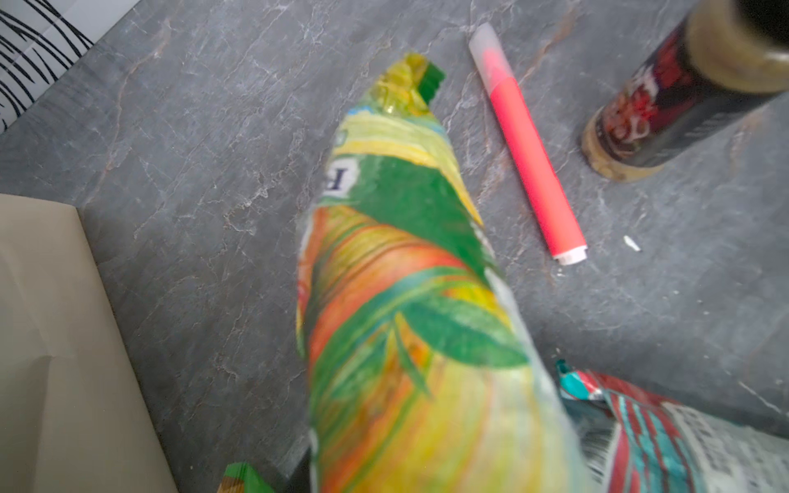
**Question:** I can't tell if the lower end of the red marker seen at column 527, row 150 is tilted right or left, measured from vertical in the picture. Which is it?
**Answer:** Right.

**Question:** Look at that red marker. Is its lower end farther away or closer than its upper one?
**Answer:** Closer.

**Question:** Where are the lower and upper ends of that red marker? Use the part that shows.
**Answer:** column 575, row 263 and column 477, row 28

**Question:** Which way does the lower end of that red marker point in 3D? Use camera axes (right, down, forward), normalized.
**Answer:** x=0.28, y=0.93, z=-0.22

